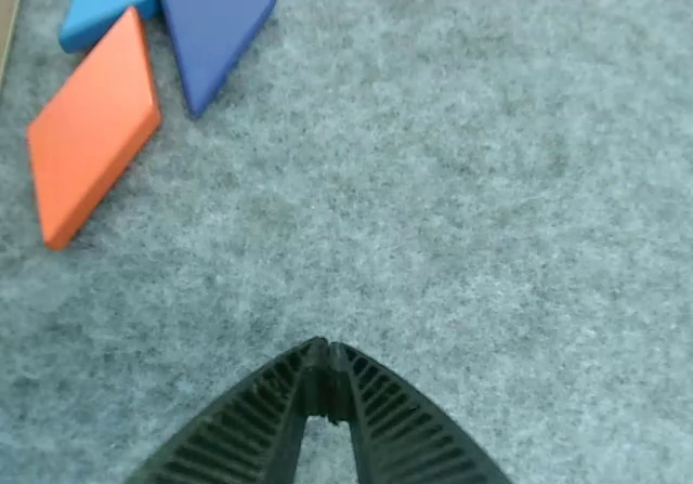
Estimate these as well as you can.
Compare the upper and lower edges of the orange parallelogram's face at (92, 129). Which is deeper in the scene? the upper edge
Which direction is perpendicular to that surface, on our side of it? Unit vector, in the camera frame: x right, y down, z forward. [0.06, -0.24, -0.97]
